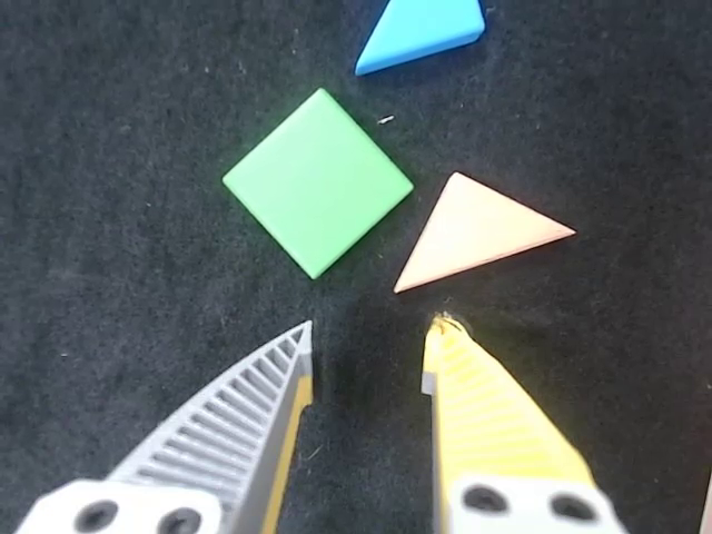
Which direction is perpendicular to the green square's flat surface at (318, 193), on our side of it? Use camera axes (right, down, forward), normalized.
[0.01, 0.07, -1.00]
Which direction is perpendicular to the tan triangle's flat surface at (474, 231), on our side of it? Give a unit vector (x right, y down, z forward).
[0.02, 0.04, -1.00]
